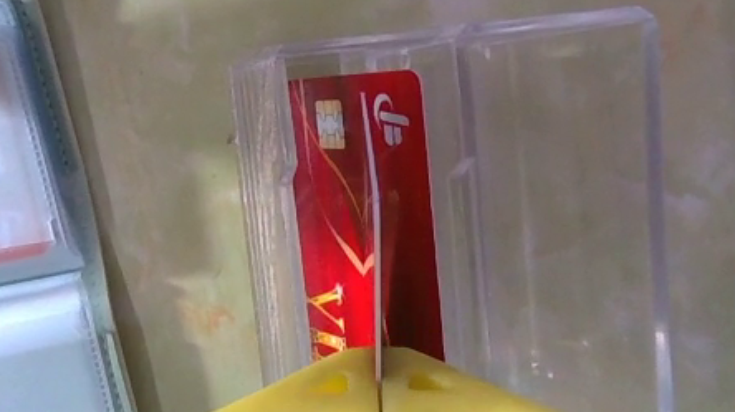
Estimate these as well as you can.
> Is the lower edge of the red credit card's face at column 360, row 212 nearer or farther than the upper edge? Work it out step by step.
Normal (right, down, forward): x=-0.66, y=0.18, z=-0.73
Result: farther
